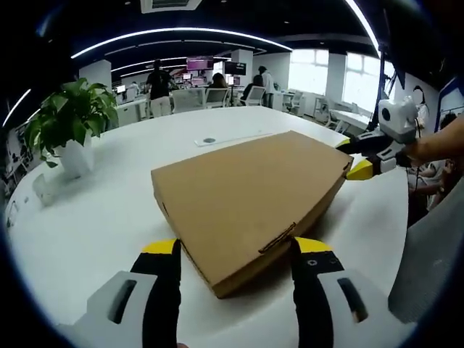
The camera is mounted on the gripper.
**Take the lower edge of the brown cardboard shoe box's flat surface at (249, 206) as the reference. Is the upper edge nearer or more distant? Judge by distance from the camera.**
more distant

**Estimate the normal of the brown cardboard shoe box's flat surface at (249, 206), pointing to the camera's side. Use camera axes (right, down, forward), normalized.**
(0.03, -0.81, -0.58)

